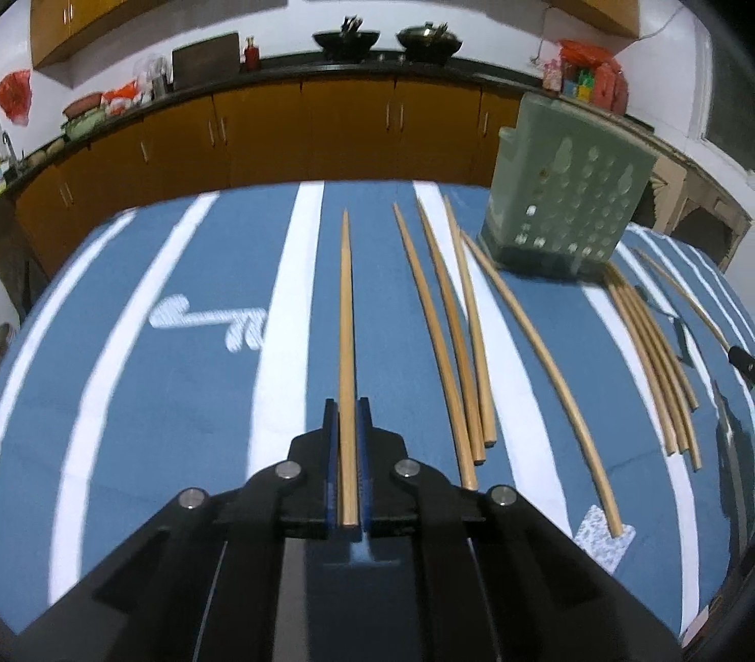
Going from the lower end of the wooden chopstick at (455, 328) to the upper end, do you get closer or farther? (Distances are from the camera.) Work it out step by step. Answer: Ends: upper (417, 196); lower (479, 463)
Axis, lower to upper (right, down, forward): [-0.02, -0.75, 0.66]
Result: farther
